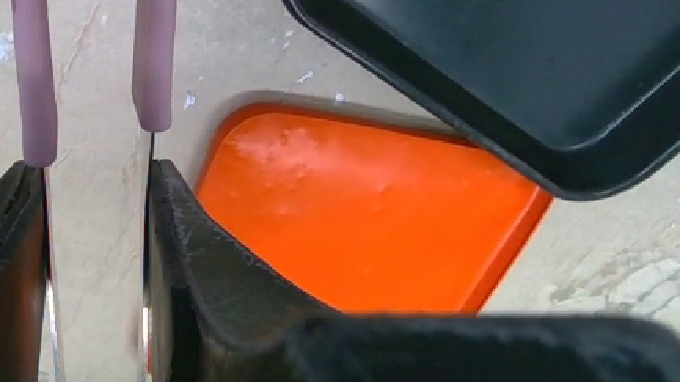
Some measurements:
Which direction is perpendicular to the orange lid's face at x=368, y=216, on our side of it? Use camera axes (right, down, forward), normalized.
[0.32, 0.63, -0.71]
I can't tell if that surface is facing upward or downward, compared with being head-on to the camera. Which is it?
down
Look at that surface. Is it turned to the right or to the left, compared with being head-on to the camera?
right
